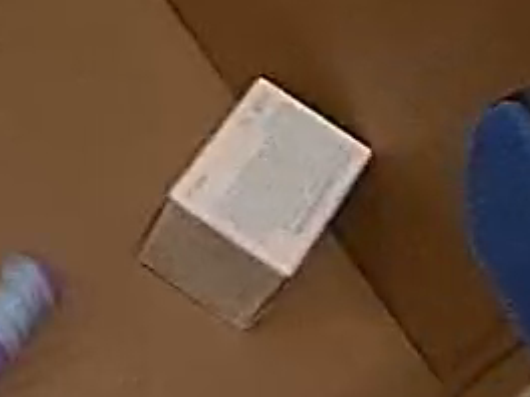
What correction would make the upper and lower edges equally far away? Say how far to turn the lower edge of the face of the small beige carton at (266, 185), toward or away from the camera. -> turn it away from the camera by 24 degrees
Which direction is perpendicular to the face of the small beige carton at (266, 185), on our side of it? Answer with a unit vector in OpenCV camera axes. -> x=0.22, y=-0.38, z=-0.90
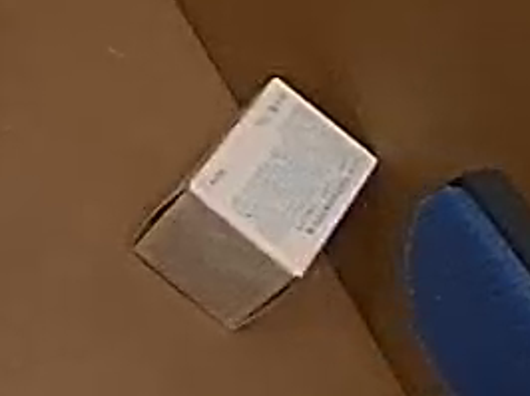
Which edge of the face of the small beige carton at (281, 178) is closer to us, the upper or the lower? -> lower
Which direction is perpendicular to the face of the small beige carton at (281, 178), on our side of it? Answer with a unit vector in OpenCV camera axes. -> x=0.37, y=-0.38, z=-0.85
